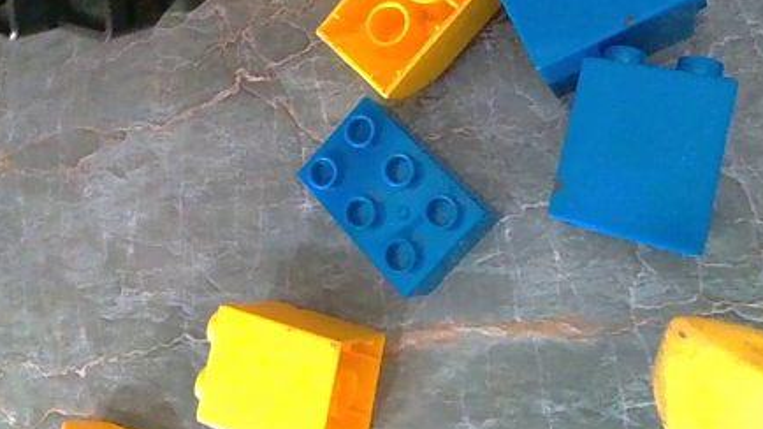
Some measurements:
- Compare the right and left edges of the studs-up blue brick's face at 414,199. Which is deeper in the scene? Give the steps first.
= Normal (right, down, forward): (-0.36, -0.05, -0.93)
Result: The left edge
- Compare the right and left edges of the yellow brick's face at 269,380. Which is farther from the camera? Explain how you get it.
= Normal (right, down, forward): (-0.38, -0.05, -0.92)
Result: The left edge
